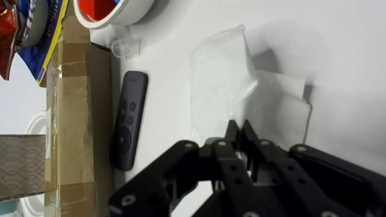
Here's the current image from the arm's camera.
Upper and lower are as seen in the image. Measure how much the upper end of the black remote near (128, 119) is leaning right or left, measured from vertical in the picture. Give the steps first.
Ends: upper (136, 71); lower (120, 170)
Result: Right by 9°
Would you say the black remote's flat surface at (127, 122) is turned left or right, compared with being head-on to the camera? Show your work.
Normal (right, down, forward): (-0.59, -0.09, -0.81)
Result: Left
